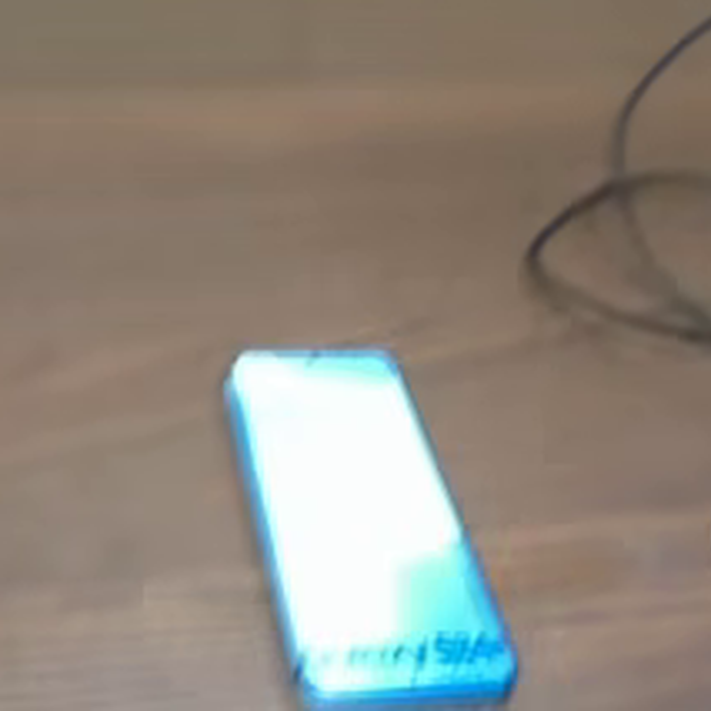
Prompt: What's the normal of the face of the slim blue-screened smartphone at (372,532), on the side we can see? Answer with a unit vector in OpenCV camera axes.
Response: [0.19, -0.73, -0.65]

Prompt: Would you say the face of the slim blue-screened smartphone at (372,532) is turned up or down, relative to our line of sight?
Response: Up.

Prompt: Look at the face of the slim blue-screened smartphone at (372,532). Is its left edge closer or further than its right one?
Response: Closer.

